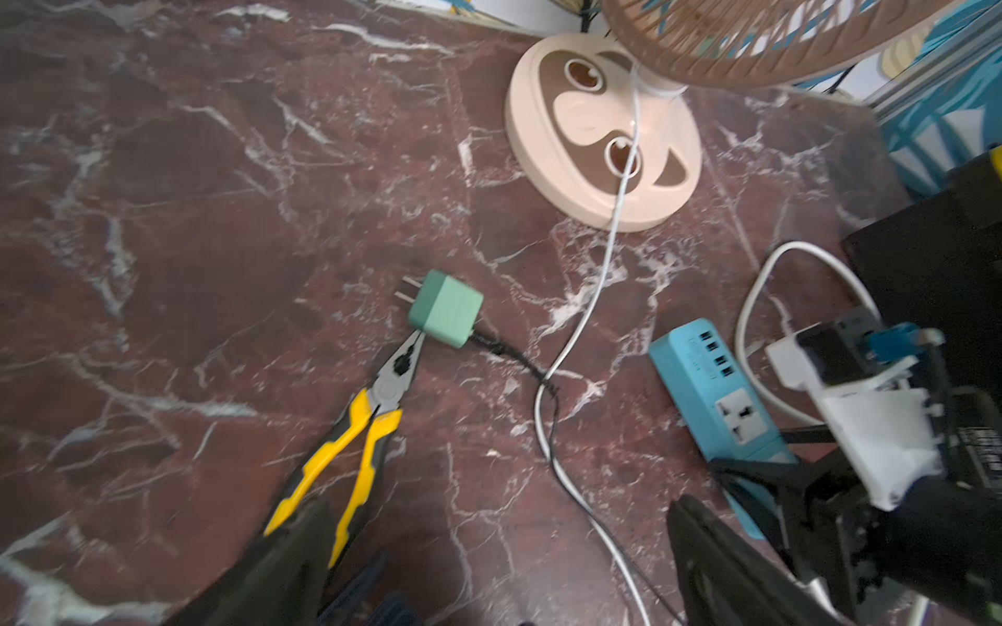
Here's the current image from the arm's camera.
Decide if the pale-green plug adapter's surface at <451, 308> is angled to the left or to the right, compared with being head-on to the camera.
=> Right
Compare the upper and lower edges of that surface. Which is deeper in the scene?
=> Upper
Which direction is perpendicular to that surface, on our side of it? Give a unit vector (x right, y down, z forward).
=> [0.27, -0.27, -0.93]
